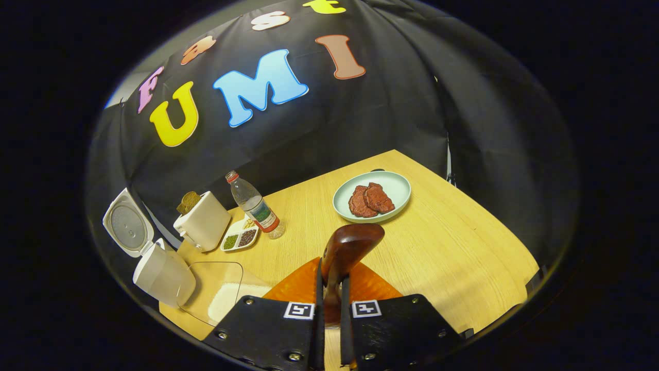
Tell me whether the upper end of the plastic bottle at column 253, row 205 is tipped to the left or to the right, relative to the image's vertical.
left
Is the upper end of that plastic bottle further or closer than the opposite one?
closer
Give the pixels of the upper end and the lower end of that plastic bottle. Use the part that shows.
column 228, row 172 and column 280, row 236
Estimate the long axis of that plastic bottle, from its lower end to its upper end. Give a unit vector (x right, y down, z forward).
[-0.43, -0.82, -0.38]
